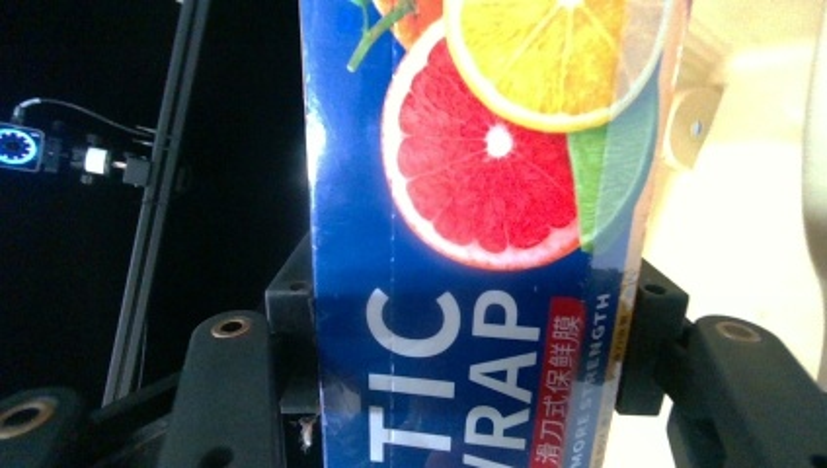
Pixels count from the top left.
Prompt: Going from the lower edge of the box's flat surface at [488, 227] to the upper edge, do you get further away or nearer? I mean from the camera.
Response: Nearer.

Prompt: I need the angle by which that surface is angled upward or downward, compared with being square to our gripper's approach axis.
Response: 0 degrees.

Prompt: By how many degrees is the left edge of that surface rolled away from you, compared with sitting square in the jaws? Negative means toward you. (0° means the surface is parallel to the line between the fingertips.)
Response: 8

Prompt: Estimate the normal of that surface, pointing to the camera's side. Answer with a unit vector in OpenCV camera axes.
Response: x=-0.13, y=0.30, z=-0.95

